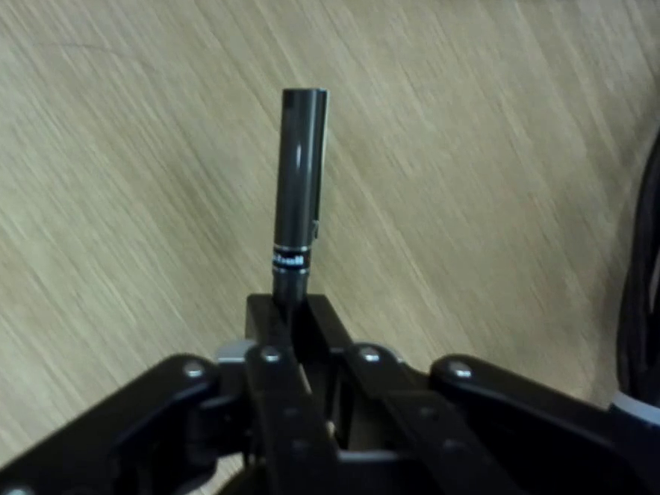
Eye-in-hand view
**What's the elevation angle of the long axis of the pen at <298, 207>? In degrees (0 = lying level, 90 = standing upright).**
1 degree

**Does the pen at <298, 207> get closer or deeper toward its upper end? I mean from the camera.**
closer

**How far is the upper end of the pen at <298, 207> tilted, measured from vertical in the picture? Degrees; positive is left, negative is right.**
-6

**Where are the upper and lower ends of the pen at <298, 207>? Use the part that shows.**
<309, 88> and <287, 320>

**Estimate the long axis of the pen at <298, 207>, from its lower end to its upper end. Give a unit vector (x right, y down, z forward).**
x=0.10, y=-0.97, z=-0.23

